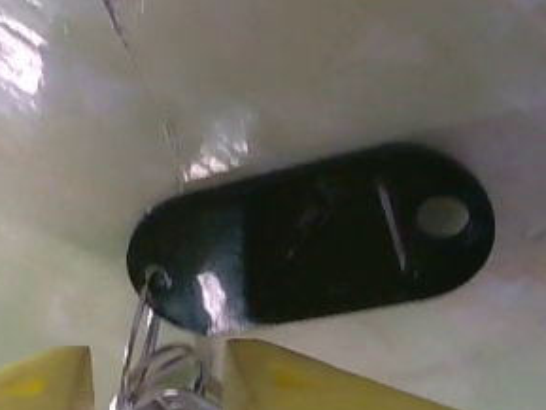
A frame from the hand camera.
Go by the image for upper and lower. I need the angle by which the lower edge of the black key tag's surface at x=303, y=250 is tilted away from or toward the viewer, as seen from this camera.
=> away by 33°
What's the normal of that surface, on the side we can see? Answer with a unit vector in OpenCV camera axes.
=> [-0.04, 0.50, -0.87]
